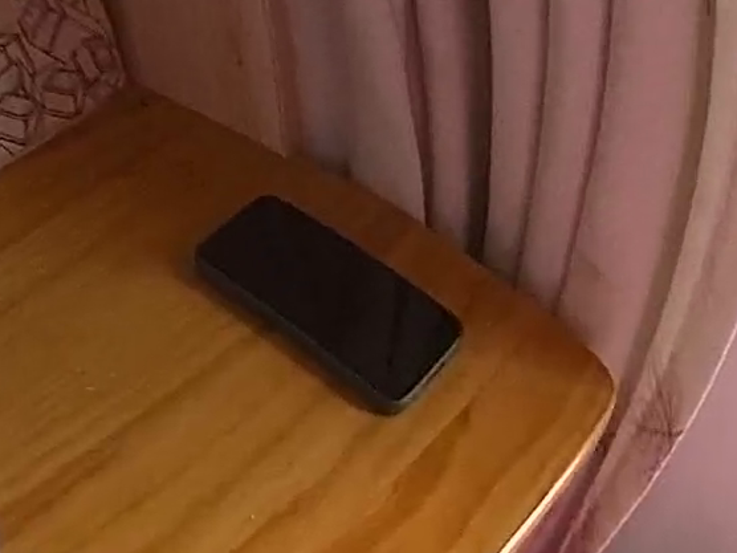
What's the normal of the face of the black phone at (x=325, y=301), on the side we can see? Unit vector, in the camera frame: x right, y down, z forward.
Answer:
x=0.08, y=-0.71, z=-0.70
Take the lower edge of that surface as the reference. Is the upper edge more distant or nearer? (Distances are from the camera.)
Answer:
more distant
